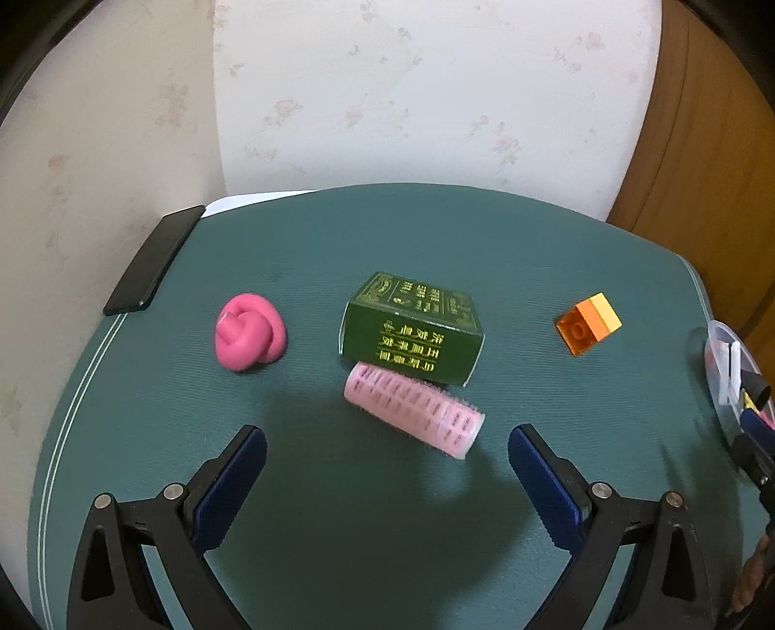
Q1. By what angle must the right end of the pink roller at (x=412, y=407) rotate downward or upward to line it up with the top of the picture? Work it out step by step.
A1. Ends: right (x=476, y=437); left (x=349, y=374)
Result: Turn it up by 26°.

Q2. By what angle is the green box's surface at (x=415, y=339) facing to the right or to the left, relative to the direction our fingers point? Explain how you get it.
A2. Normal (right, down, forward): (-0.19, 0.38, -0.91)
Fingers: (0.00, -0.19, 0.98)
Result: Left by 11°.

